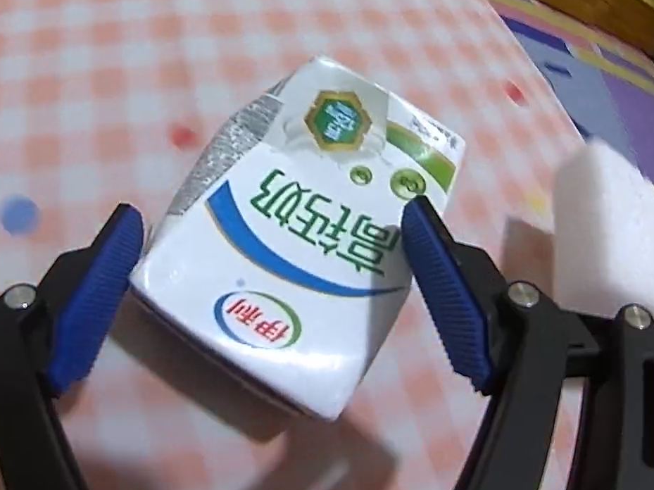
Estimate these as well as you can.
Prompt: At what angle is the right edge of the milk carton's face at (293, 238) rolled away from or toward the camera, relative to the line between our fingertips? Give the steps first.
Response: Normal (right, down, forward): x=0.29, y=-0.38, z=-0.88
Line between the fingertips: x=0.99, y=-0.02, z=0.14
Result: away from the camera by 10°

